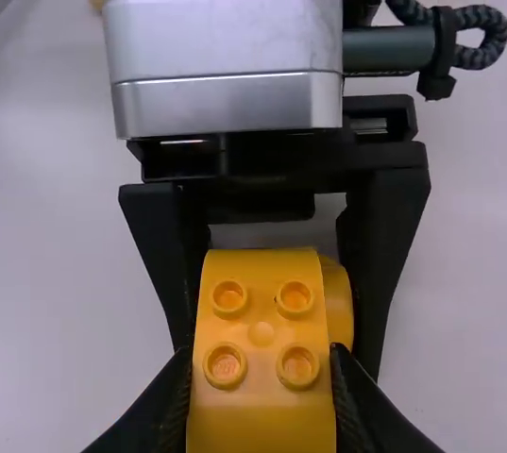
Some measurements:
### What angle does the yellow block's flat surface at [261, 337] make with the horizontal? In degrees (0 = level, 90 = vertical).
5 deg

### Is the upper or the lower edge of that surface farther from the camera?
The upper edge

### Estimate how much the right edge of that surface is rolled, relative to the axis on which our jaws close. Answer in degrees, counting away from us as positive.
0

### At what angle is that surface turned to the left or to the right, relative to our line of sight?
To the left by 1 deg

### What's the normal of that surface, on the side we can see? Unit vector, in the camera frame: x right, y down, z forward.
x=-0.03, y=-0.53, z=-0.85

